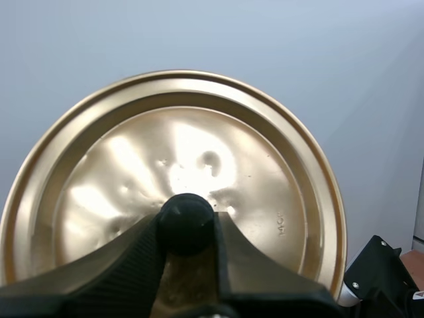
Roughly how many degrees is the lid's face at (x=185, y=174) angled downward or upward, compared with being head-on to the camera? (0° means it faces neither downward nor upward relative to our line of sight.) Up by 8°.
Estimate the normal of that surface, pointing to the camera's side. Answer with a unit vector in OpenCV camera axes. x=0.09, y=-0.19, z=-0.98
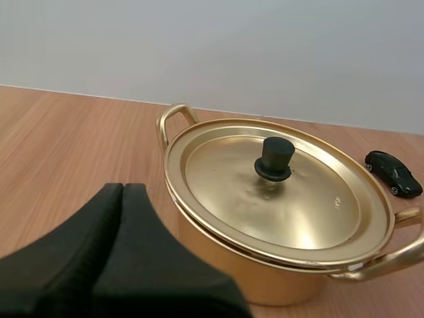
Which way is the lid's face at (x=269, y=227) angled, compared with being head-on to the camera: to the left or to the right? Right.
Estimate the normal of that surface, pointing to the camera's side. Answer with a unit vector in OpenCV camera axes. x=0.16, y=-0.81, z=-0.57
